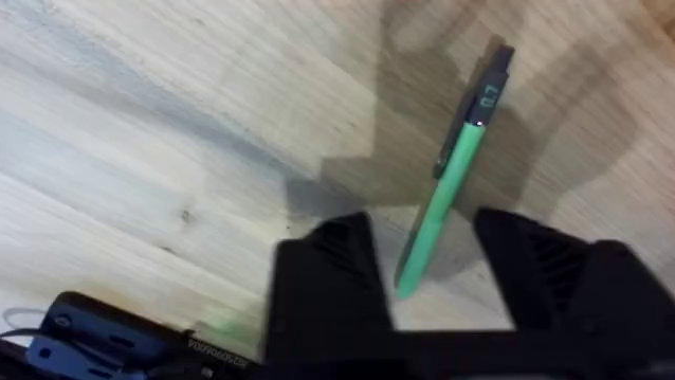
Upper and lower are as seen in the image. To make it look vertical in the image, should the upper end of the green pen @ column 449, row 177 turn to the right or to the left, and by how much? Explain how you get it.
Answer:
Ends: upper column 503, row 44; lower column 401, row 298
Result: Turn it to the left by 22°.
